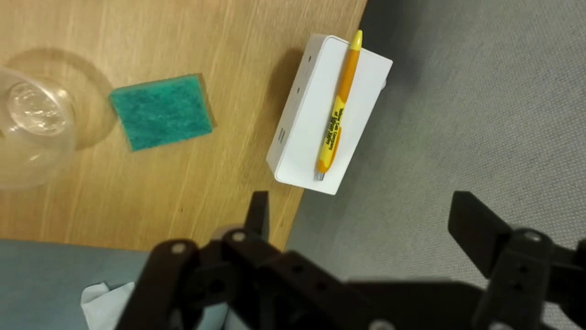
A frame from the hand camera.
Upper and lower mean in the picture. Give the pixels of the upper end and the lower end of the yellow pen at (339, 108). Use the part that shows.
(359, 30) and (320, 181)
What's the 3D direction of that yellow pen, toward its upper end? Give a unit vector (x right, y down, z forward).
[0.20, -0.92, -0.32]
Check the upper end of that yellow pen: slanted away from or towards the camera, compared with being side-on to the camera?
towards
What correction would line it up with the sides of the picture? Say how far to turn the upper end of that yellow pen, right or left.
turn it left by 14°
